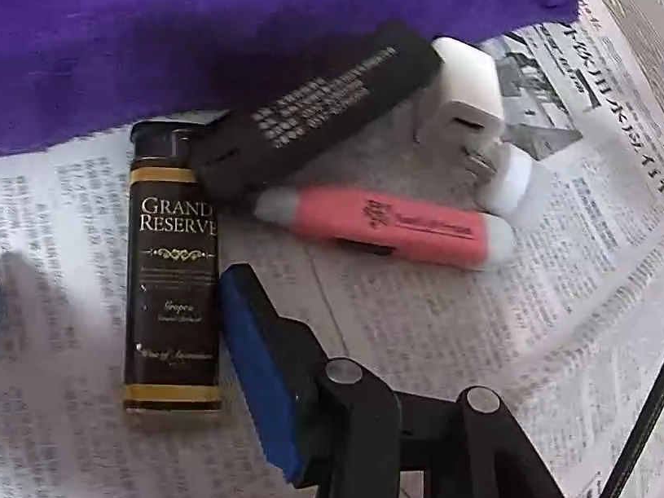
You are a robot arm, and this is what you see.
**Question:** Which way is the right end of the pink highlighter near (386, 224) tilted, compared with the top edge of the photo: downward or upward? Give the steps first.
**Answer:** Ends: right (514, 249); left (256, 198)
Result: downward

